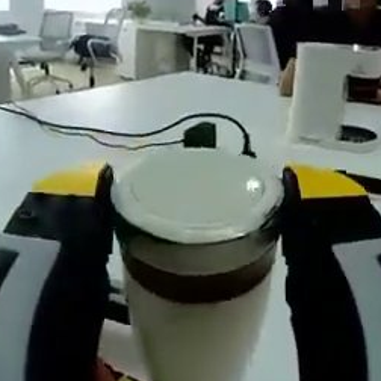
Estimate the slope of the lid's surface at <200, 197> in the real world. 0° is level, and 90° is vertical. 10°
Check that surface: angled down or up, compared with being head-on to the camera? Up
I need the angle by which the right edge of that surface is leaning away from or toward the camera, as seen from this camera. Away from the camera by 3°
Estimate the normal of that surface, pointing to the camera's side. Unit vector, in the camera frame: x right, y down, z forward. x=0.02, y=-0.73, z=-0.68
